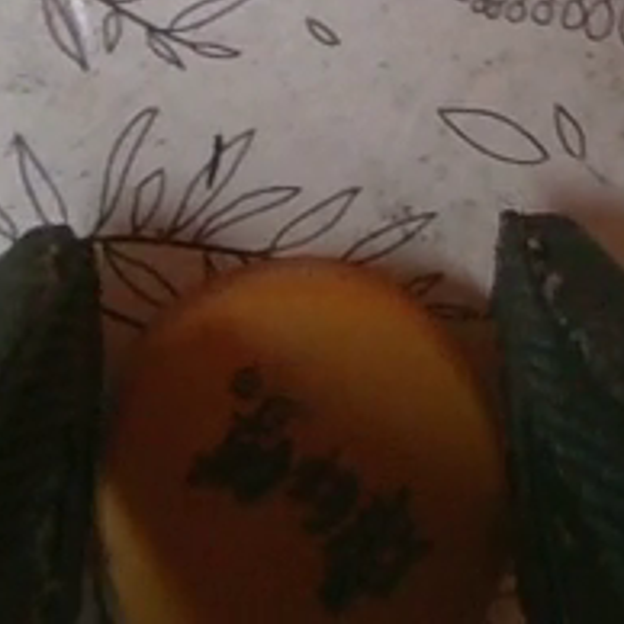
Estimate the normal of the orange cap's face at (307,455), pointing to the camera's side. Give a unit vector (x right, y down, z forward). x=0.05, y=0.00, z=-1.00
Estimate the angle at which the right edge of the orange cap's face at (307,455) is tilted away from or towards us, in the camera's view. away by 3 deg
